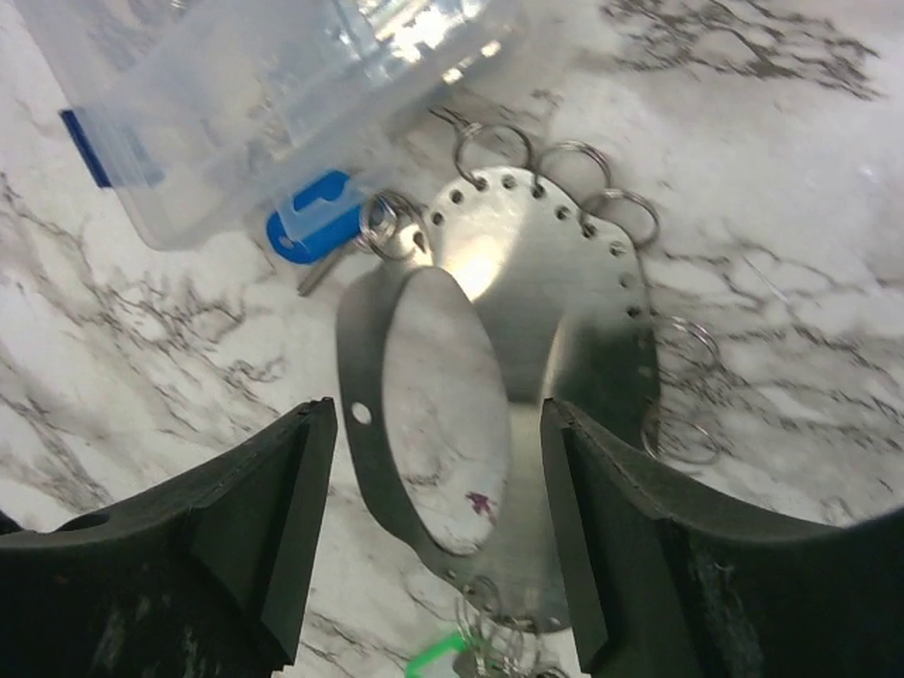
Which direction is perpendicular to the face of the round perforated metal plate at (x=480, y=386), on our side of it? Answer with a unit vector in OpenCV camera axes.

x=-0.38, y=0.27, z=-0.89

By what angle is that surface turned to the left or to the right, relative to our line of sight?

to the left by 21°

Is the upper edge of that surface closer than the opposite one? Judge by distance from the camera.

yes

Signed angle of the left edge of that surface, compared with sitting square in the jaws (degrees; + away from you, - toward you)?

21

